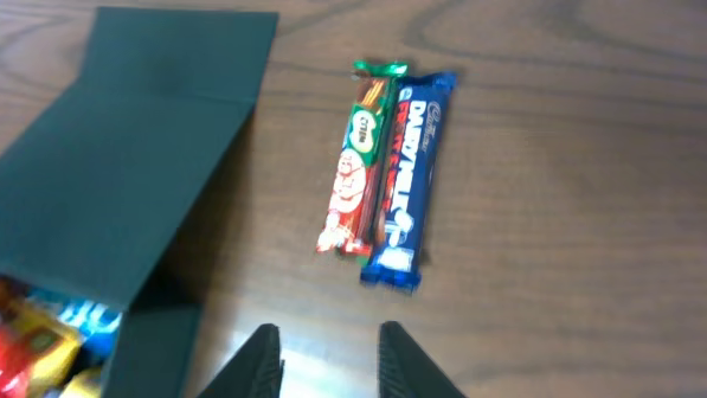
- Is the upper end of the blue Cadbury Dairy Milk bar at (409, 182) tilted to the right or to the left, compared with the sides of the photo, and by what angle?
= right by 9°
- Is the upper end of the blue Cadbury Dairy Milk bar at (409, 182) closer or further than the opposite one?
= further
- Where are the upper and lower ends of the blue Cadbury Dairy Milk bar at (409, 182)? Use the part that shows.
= (427, 70) and (391, 288)
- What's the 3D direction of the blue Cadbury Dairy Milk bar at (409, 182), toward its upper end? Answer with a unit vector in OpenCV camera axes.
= (0.17, -0.97, 0.15)
